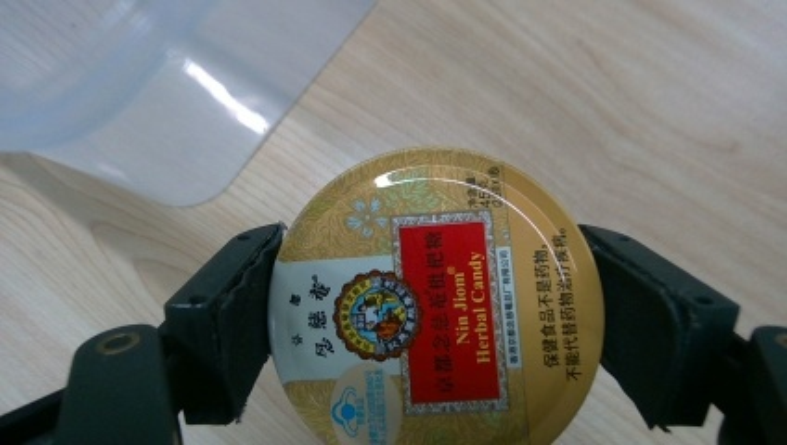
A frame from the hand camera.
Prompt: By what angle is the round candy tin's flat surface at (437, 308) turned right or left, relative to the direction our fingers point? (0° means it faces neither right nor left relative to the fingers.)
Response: Left by 3°.

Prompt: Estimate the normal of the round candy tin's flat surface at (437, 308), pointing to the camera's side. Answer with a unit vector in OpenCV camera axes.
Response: (-0.03, -0.12, -0.99)

